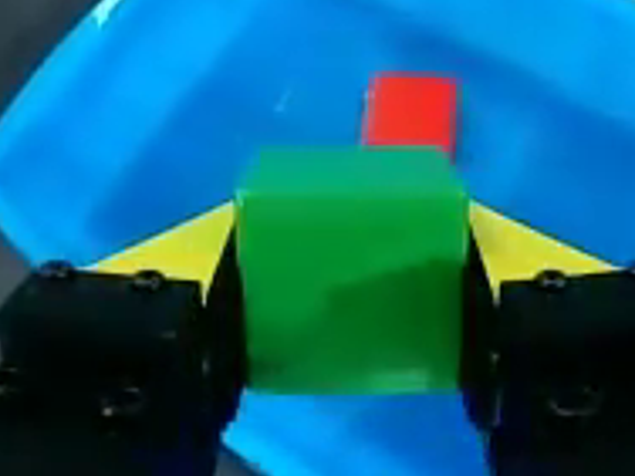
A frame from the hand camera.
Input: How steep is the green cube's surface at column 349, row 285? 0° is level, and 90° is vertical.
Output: 31°
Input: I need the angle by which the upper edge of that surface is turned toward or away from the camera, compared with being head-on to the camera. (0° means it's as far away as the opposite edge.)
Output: 21° toward
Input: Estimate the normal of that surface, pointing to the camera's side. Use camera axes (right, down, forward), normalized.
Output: (-0.03, 0.29, -0.96)
